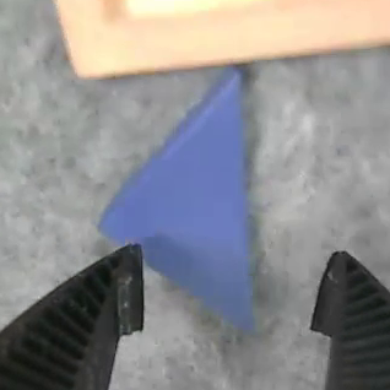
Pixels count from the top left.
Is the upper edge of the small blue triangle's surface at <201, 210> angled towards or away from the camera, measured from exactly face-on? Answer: Towards the camera
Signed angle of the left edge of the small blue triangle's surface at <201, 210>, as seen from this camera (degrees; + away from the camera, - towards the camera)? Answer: 3
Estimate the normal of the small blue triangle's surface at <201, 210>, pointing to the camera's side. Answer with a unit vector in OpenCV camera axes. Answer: x=-0.06, y=0.45, z=-0.89
